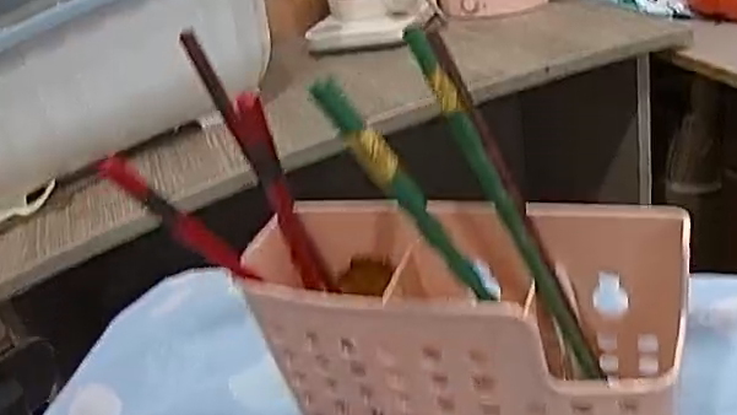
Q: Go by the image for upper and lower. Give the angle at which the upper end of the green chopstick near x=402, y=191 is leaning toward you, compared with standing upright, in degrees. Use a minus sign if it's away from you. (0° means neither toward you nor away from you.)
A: -6
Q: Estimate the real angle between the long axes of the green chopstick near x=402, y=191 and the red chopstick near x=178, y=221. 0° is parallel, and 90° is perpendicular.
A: 14°
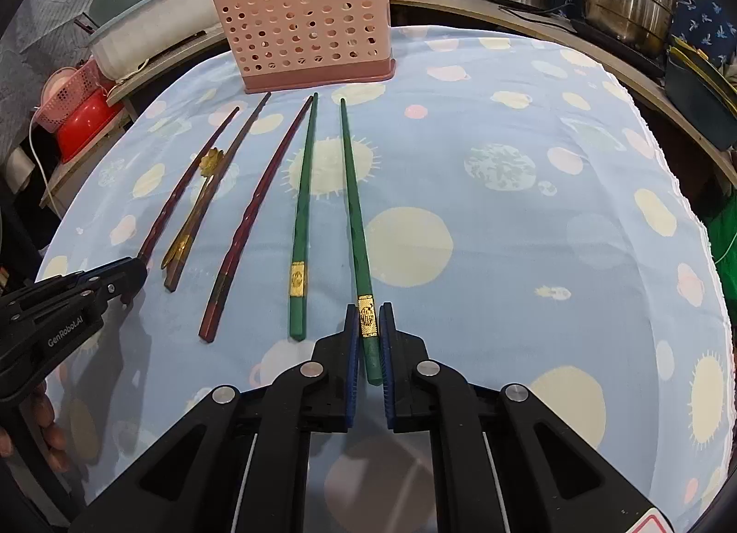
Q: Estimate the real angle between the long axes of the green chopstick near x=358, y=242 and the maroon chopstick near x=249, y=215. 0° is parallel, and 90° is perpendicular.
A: 13°
